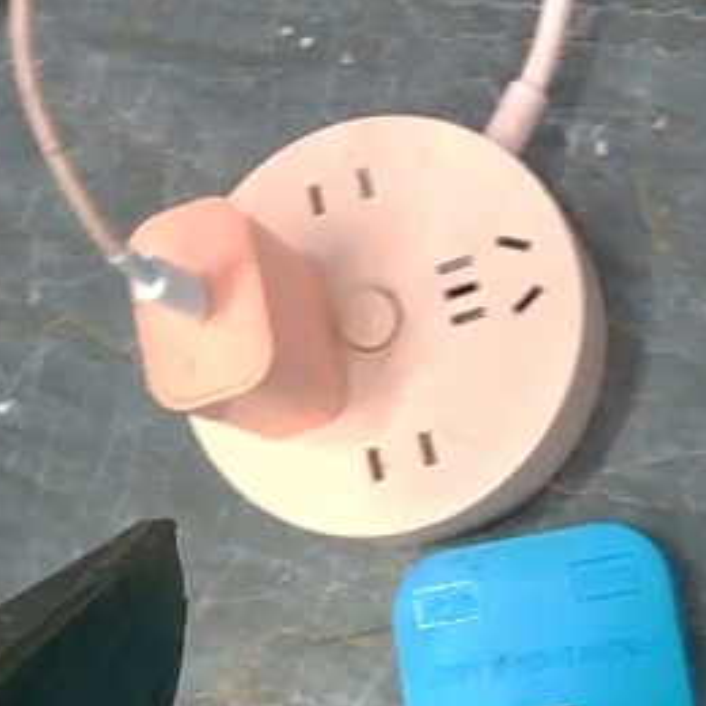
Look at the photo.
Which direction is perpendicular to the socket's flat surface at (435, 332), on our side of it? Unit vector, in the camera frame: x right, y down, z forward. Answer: [-0.35, -0.21, -0.91]
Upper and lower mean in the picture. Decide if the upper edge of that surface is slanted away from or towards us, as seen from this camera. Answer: Away
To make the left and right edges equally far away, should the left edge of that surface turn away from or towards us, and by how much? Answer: Turn it towards us by 17°
